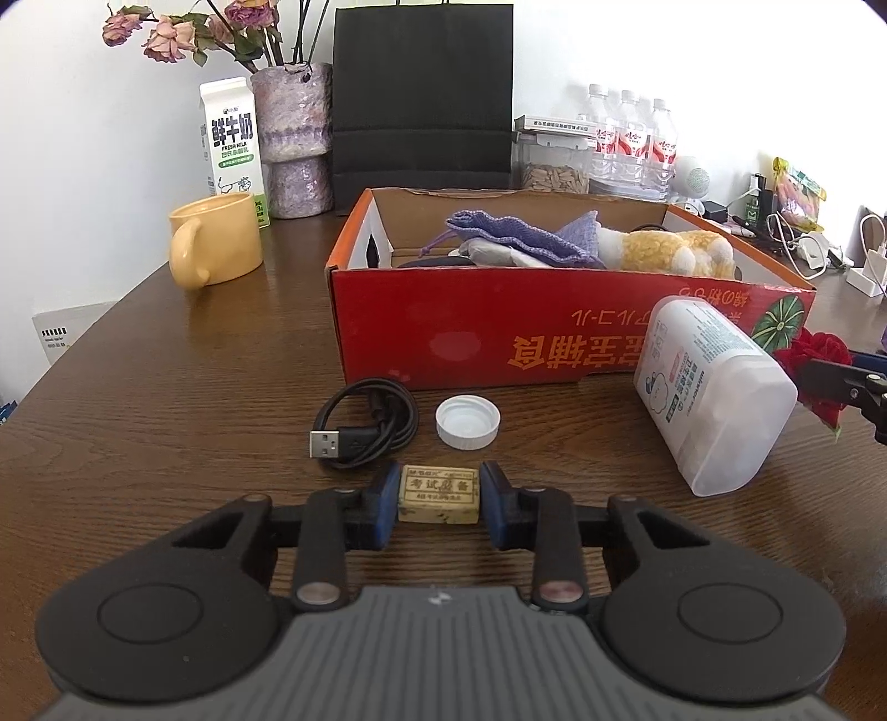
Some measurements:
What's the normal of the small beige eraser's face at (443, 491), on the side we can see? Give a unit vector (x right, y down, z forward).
x=0.01, y=-0.74, z=-0.68
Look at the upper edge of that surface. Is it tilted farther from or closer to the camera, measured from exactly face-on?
Farther from the camera
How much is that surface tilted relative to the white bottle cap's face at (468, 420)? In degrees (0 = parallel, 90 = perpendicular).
5 degrees
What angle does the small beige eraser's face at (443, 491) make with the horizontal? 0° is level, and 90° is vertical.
9 degrees
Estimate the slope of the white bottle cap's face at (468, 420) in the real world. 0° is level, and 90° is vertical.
7 degrees
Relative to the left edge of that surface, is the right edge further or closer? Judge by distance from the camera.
Further
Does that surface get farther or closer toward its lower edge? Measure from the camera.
Closer
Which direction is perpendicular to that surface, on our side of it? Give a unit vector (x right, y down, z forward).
x=0.07, y=-0.77, z=-0.63
